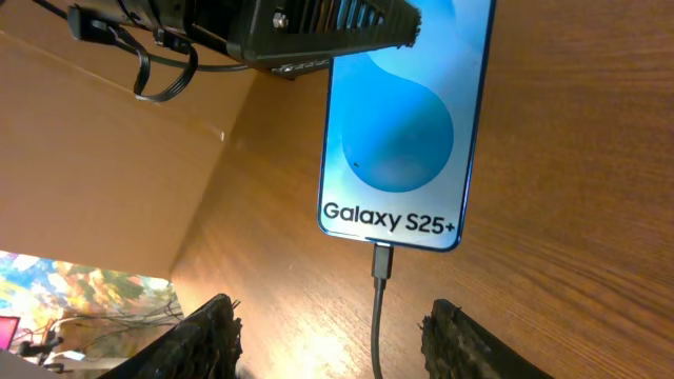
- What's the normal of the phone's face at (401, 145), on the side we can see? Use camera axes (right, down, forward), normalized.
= (-0.26, 0.11, -0.96)
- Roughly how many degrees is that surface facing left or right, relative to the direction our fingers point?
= Left by 16°.
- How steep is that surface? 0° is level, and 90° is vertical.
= 42°.
